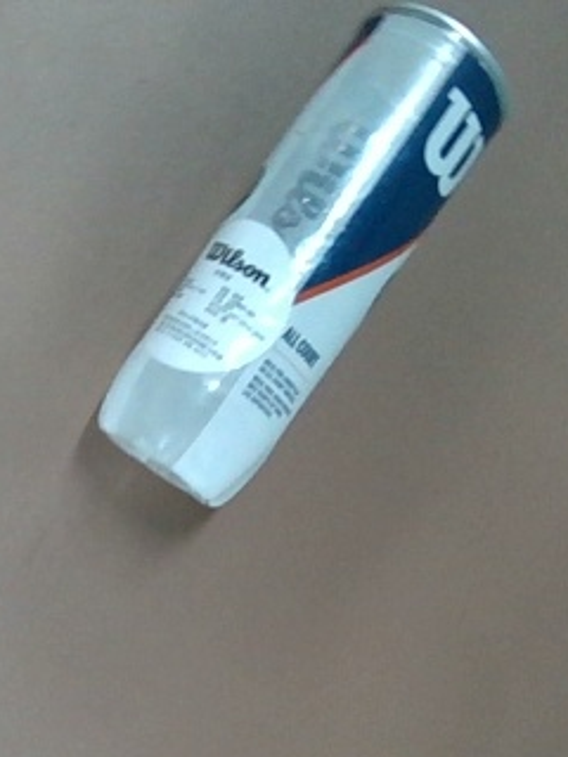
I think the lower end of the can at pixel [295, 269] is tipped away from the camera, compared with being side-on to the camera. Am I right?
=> No.
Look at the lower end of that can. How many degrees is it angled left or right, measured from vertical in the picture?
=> Left by 36 degrees.
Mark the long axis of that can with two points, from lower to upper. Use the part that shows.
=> [150, 469] and [468, 30]
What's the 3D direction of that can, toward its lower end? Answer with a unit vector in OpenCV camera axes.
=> x=-0.57, y=0.79, z=-0.21
